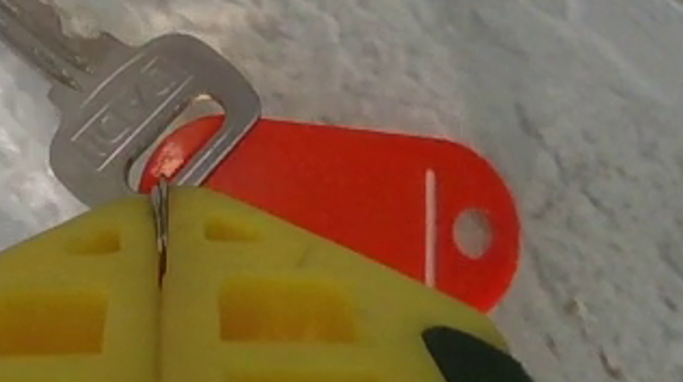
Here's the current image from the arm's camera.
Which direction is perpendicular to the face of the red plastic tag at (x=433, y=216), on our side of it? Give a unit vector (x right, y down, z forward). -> x=0.33, y=0.11, z=-0.94
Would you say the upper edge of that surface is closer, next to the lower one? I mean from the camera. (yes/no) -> yes
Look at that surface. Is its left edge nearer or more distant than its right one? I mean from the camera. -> nearer
